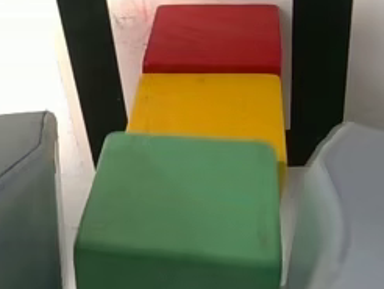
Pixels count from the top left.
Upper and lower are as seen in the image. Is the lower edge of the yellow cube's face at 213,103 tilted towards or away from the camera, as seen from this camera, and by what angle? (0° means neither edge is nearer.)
54 degrees towards.
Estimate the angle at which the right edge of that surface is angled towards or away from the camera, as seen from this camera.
1 degree away.
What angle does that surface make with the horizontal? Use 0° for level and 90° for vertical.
87 degrees.
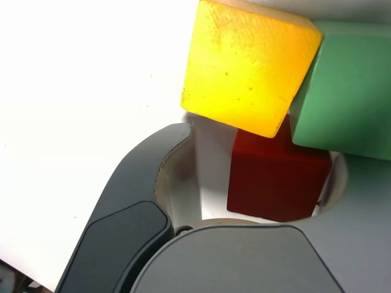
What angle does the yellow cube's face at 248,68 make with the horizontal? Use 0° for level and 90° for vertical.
1 degree.
